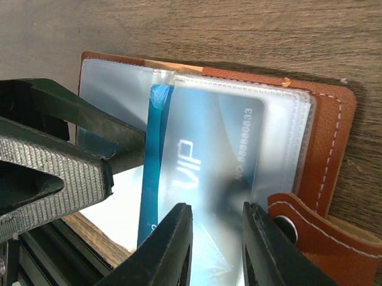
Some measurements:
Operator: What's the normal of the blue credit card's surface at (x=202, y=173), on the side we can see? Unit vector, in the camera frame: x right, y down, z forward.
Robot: (-0.59, 0.13, -0.80)
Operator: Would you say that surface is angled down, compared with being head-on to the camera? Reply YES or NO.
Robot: YES
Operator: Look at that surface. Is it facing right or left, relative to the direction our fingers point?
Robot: Left.
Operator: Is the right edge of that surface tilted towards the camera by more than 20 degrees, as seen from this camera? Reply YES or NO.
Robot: YES
